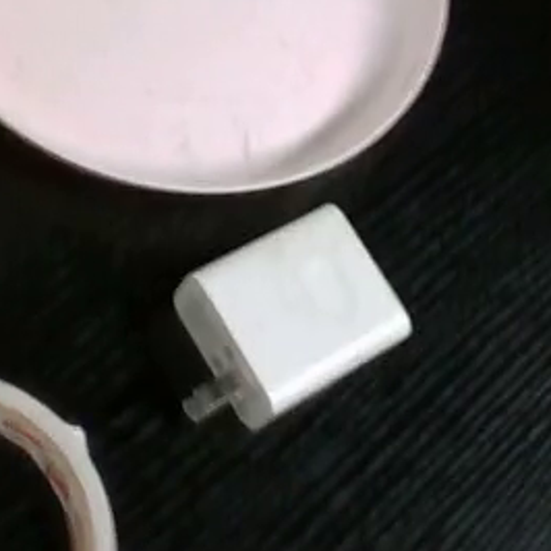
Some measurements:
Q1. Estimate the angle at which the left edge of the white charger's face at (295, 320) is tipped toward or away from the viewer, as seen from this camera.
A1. 15° toward

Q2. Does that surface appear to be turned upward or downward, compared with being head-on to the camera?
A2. up

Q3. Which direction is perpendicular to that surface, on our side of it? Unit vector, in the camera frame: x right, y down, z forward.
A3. (0.22, -0.46, -0.86)

